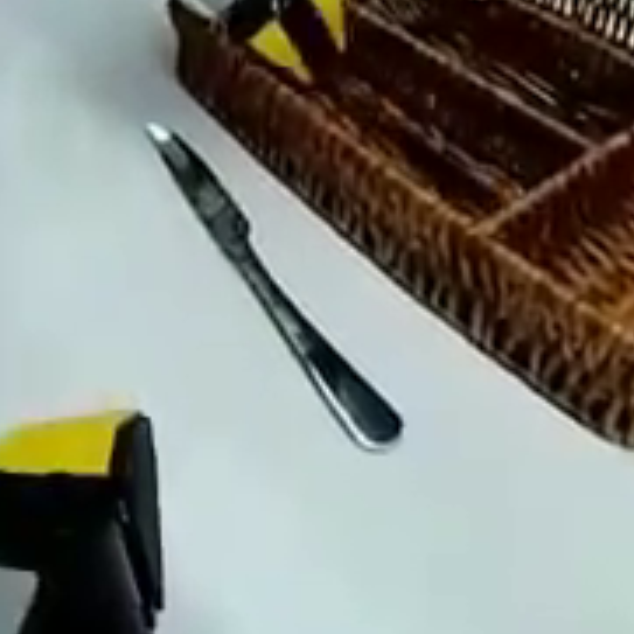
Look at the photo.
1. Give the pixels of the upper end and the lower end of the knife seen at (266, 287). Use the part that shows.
(157, 118) and (389, 447)
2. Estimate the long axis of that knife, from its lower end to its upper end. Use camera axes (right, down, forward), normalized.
[-0.49, -0.64, 0.59]
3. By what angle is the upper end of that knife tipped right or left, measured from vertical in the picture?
Left by 35 degrees.
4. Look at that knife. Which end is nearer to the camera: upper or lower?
Lower.
